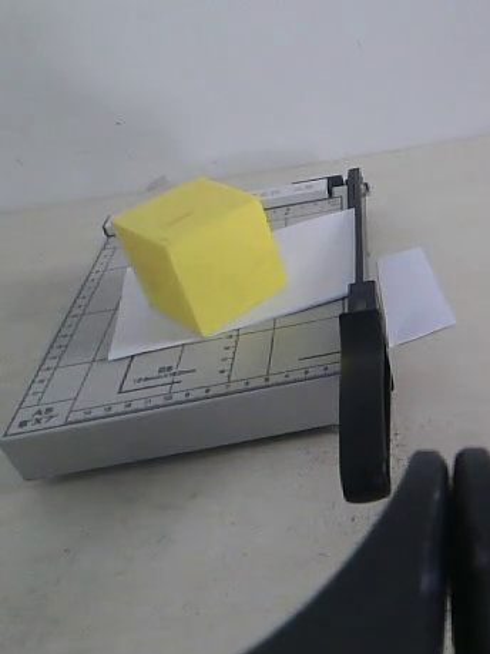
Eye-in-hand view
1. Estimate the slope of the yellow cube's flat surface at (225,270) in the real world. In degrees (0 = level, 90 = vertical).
87 degrees
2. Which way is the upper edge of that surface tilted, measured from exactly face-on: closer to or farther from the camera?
closer to the camera
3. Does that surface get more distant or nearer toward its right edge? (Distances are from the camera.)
more distant
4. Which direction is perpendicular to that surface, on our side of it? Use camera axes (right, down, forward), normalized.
(0.54, 0.37, -0.75)
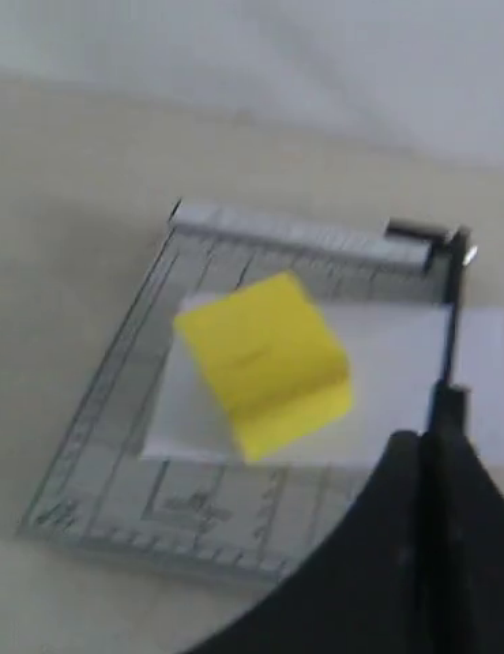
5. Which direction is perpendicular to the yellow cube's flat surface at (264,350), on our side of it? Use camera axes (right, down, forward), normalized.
(-0.15, -0.60, -0.79)
